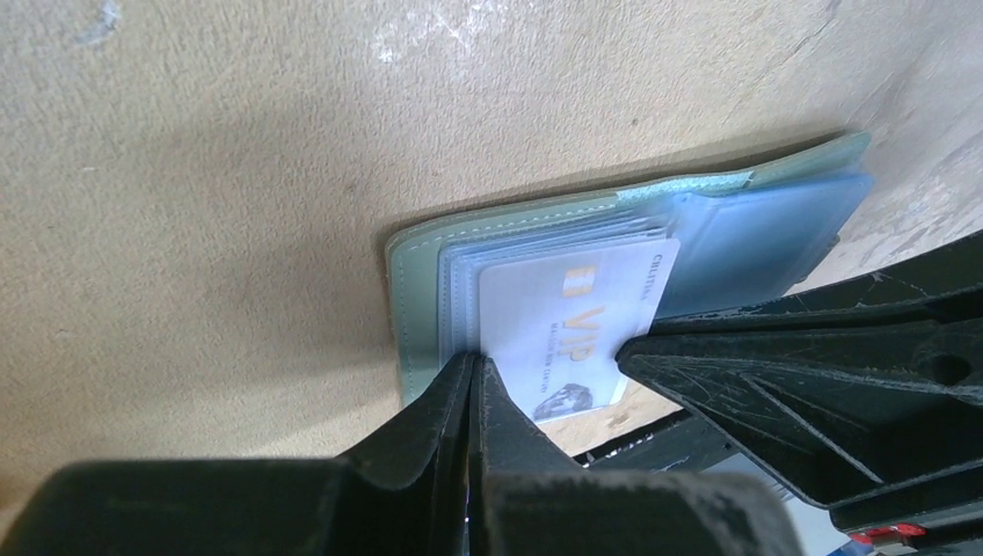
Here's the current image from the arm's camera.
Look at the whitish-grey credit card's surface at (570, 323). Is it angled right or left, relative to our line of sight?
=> Right.
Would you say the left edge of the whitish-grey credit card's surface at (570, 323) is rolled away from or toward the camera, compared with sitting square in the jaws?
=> Toward the camera.
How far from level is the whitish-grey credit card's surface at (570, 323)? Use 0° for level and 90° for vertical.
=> 7 degrees.
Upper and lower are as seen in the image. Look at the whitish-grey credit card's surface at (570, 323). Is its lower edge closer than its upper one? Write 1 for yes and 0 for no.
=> 0
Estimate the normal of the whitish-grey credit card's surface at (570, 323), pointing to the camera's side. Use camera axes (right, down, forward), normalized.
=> x=0.29, y=0.66, z=-0.69
